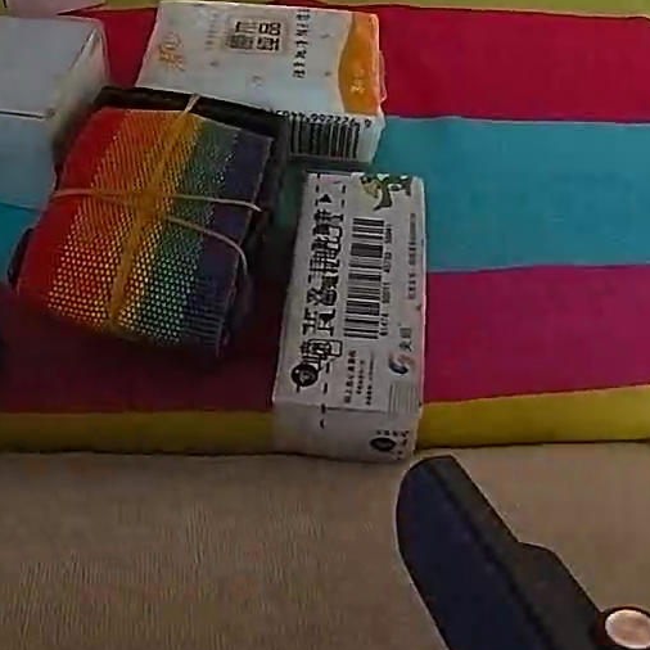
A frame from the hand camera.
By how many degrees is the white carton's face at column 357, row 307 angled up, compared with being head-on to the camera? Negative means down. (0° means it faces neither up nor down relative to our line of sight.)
37
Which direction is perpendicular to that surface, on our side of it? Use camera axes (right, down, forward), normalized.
(0.05, -0.59, -0.81)
